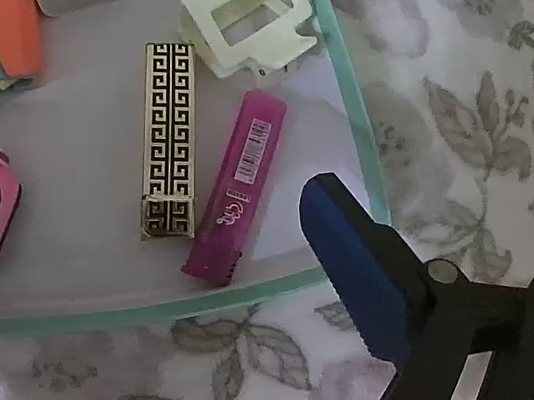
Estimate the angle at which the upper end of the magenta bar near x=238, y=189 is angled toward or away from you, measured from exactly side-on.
Away by 7 degrees

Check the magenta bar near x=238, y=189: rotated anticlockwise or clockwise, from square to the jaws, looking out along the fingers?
Clockwise

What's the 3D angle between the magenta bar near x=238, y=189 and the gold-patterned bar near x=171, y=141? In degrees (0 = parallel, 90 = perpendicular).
16 degrees

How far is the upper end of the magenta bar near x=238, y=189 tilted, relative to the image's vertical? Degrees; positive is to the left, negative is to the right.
-17

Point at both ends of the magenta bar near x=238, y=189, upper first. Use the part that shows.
x=265, y=92 and x=206, y=284

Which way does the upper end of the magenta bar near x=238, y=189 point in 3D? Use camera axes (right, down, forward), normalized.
(0.26, -0.96, 0.11)

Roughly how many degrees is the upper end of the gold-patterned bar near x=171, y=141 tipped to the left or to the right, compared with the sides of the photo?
Right by 2 degrees

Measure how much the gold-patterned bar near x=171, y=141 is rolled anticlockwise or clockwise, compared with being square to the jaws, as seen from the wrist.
Clockwise by 4 degrees

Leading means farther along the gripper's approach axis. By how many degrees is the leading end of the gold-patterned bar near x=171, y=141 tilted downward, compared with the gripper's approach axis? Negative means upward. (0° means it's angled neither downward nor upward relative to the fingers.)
-52

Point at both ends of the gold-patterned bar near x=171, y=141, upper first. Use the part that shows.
x=173, y=42 and x=167, y=240

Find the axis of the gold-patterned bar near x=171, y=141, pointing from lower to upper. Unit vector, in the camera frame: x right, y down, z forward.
(-0.02, -1.00, 0.06)

